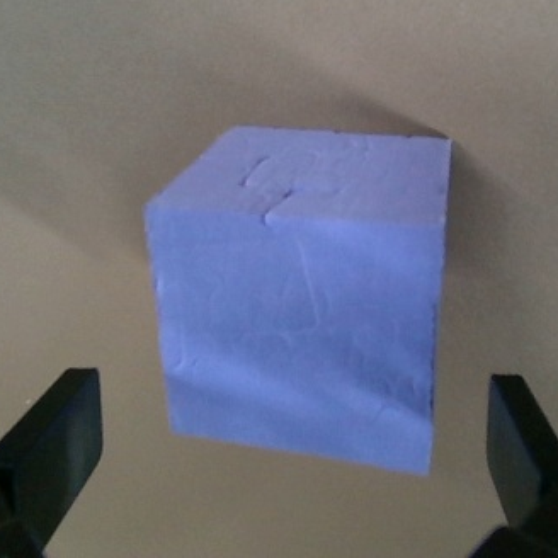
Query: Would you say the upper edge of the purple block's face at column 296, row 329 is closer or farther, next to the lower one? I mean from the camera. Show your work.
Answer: Normal (right, down, forward): (-0.27, 0.46, -0.84)
Result: closer
